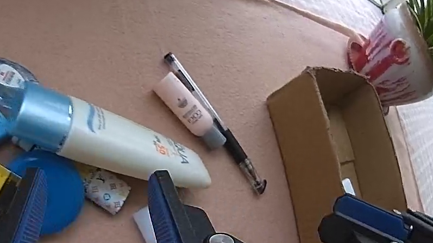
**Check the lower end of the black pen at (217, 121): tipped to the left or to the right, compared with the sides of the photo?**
to the right

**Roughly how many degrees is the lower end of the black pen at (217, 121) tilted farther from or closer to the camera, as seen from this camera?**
5° farther from the camera

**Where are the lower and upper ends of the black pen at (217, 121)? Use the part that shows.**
(263, 192) and (167, 53)

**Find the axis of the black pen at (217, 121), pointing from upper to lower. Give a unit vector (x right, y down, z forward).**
[0.58, 0.81, 0.08]

